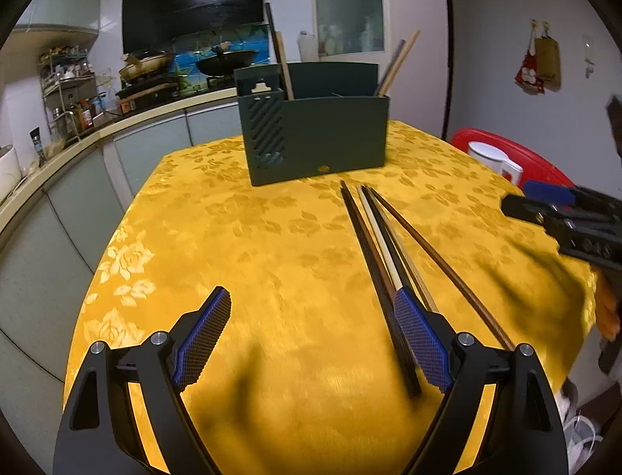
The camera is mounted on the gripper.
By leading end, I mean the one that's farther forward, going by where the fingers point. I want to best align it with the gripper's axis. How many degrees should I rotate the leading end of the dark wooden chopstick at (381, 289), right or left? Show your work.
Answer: Ends: upper (340, 182); lower (414, 396)
Axis, lower to upper (right, down, forward): (-0.08, -0.64, 0.76)
Fingers: (-0.01, -0.30, 0.95)
Result: turn it 5 deg right
